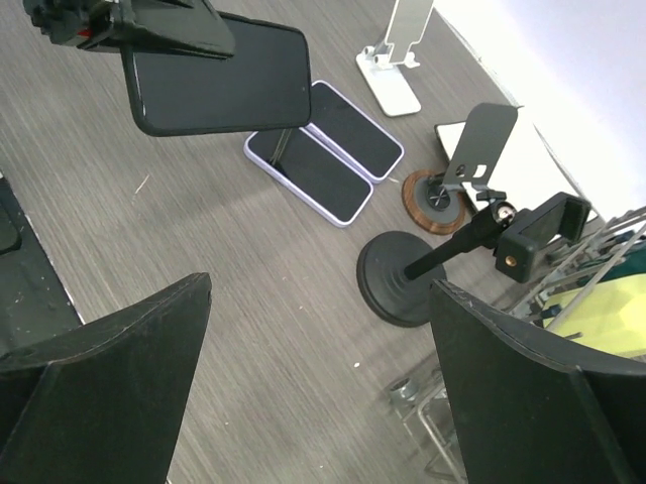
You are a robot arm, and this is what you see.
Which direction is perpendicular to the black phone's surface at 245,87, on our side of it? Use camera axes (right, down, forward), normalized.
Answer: (0.73, 0.07, -0.68)
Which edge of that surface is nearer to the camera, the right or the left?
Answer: Left.
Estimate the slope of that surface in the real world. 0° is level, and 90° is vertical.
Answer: 36°.
